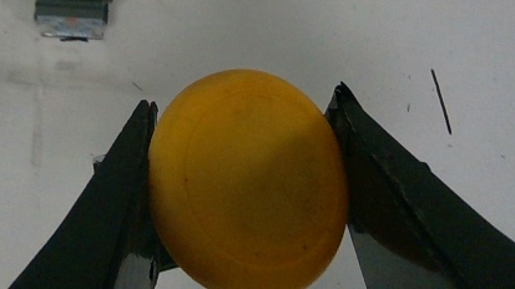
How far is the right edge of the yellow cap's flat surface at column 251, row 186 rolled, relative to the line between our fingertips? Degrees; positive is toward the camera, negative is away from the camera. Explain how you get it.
Normal (right, down, forward): [0.28, -0.21, -0.94]
Line between the fingertips: [0.99, -0.01, 0.15]
Result: -8
